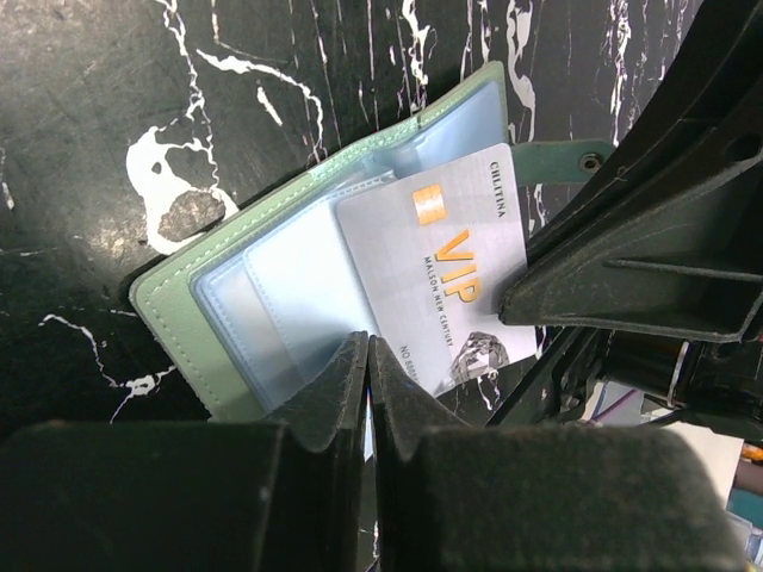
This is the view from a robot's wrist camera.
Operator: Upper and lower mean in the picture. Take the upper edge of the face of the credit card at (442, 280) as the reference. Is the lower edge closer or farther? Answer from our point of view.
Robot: Farther
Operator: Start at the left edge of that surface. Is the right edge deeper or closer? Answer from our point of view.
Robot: Deeper
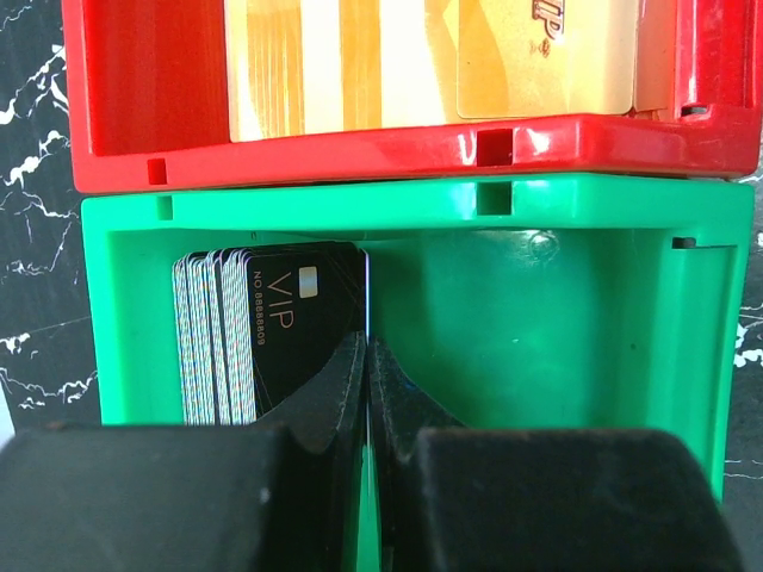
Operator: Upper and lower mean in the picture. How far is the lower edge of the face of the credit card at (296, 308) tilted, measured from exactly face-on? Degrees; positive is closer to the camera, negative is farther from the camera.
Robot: -7
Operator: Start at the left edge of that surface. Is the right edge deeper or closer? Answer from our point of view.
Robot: Deeper
